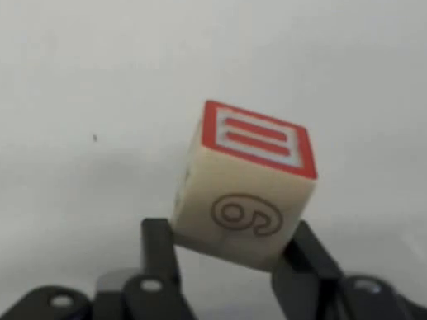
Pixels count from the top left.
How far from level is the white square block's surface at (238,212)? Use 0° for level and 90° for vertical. 21°.
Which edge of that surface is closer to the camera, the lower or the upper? The upper edge.
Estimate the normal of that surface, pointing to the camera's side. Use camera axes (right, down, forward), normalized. [-0.11, 0.53, -0.84]
